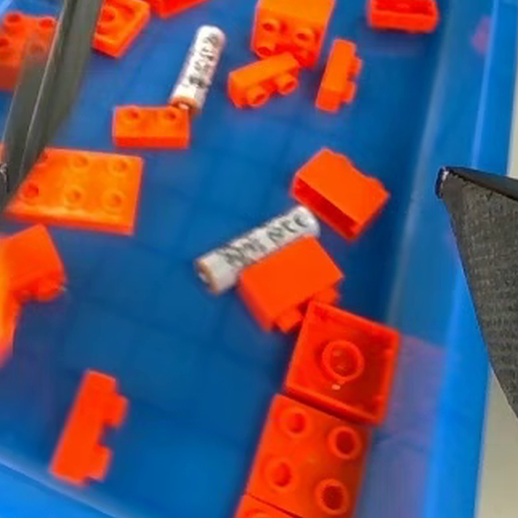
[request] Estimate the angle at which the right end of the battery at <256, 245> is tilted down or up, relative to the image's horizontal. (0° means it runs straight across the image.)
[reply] 31 degrees up
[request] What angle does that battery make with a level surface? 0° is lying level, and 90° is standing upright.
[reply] 3 degrees
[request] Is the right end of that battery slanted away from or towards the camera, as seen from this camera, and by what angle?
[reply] 19 degrees away from the camera
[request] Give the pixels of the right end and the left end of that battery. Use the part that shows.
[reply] <311, 211> and <200, 279>
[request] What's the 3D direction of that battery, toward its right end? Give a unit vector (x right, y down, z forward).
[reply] (0.80, -0.50, 0.32)
